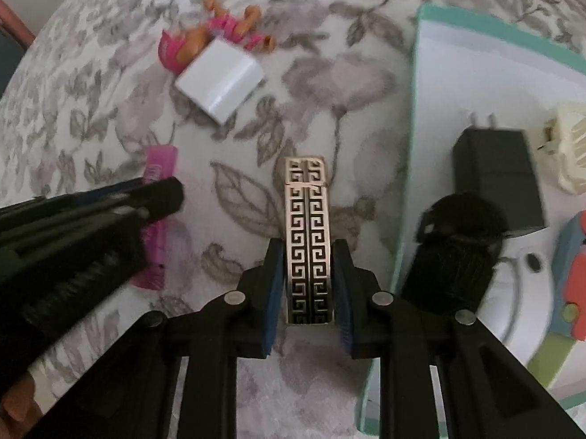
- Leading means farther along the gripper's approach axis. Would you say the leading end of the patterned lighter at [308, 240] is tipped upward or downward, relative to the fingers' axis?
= Up.
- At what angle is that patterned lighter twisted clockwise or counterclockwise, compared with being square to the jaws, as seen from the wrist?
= 3° CCW.
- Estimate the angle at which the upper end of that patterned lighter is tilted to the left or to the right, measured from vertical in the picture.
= 2° left.
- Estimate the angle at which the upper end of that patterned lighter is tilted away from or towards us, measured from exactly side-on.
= 13° away.
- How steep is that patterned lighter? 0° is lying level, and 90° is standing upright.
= 8°.
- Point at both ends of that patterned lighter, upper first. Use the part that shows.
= [305, 156] and [311, 324]
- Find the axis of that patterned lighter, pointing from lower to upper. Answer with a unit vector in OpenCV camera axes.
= [-0.02, -0.96, 0.29]
